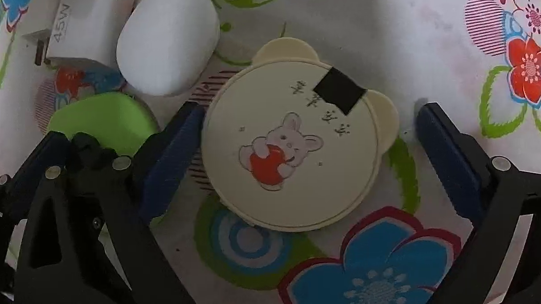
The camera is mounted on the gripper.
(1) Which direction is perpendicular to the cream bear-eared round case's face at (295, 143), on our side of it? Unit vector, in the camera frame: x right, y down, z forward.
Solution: [-0.14, 0.09, -0.99]
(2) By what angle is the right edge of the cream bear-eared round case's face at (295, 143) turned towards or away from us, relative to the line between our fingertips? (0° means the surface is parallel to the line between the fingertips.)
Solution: 0 degrees
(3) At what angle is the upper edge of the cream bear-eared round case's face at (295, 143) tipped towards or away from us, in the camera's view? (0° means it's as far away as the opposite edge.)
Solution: 3 degrees towards
